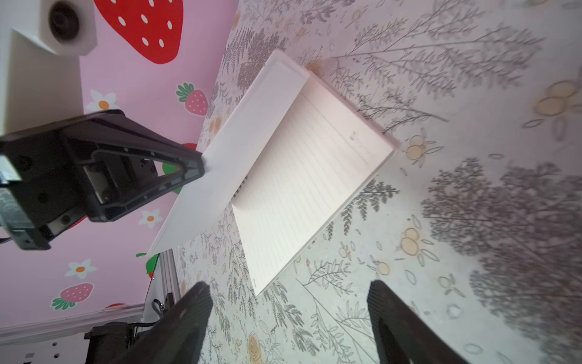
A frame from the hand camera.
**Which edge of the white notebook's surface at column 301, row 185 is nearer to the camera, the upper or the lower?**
Lower

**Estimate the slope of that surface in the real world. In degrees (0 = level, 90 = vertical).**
0 degrees

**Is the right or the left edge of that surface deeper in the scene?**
Left

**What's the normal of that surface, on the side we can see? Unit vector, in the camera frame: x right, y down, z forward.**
[-0.74, -0.17, -0.65]

